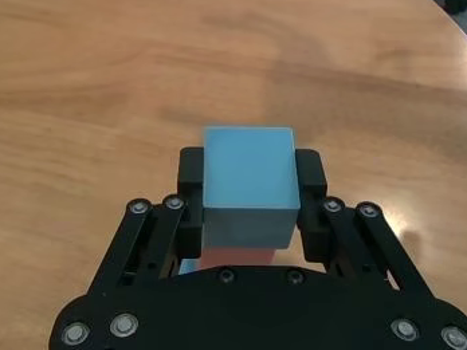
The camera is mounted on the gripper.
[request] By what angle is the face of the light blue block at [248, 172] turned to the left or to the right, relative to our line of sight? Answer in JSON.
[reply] {"direction": "right", "degrees": 2}
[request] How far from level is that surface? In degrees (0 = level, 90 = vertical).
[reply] 4 degrees
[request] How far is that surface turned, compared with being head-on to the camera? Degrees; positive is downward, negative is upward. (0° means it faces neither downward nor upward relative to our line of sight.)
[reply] -33
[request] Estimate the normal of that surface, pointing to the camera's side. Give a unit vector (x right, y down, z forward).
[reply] [0.00, -0.55, -0.84]
